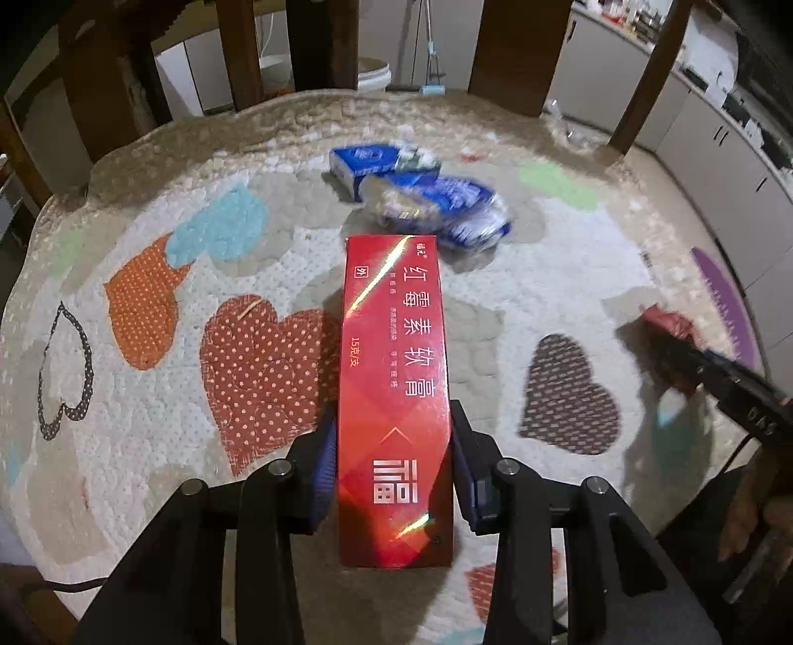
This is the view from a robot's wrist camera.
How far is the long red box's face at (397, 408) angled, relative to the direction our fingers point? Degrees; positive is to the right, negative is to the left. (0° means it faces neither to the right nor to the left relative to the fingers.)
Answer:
0
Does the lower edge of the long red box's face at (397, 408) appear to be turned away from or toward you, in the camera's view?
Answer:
Toward me.
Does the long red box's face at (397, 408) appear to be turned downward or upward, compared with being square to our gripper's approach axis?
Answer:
Upward.
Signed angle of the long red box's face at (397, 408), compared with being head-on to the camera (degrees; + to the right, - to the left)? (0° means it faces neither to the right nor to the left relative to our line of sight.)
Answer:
1
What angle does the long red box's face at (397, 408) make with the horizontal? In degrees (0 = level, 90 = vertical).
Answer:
4°.
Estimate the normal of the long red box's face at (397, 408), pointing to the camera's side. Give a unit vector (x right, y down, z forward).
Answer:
[0.02, -0.42, -0.91]
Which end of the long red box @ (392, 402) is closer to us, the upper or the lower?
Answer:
The lower end.
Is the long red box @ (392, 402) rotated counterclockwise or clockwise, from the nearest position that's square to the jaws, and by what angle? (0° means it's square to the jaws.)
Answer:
Counterclockwise by 3°.
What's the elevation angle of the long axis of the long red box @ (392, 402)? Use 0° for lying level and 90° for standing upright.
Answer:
2°.
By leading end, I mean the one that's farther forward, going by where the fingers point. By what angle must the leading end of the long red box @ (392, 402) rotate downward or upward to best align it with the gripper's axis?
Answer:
Turn it downward by 51°.
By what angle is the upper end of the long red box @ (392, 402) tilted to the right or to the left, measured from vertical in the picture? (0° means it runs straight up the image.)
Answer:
To the left by 3°.
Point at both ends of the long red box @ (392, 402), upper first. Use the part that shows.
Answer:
(385, 234) and (400, 568)
